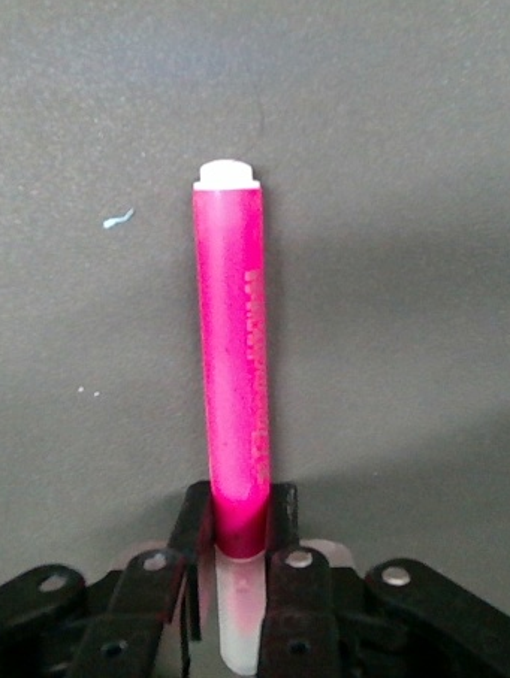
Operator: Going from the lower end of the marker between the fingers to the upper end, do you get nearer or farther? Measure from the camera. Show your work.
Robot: Ends: upper (229, 160); lower (242, 675)
Axis, lower to upper (right, down, forward): (-0.02, -0.96, -0.29)
Result: nearer
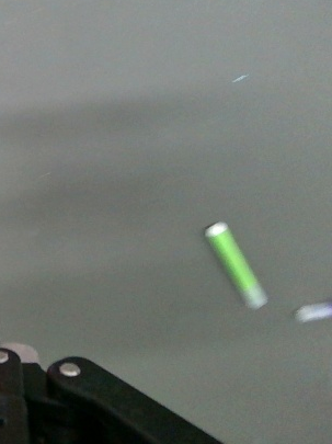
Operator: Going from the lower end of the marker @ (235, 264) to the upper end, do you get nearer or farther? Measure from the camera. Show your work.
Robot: Ends: upper (213, 225); lower (260, 307)
Axis, lower to upper (right, down, forward): (-0.40, -0.70, -0.59)
Result: nearer
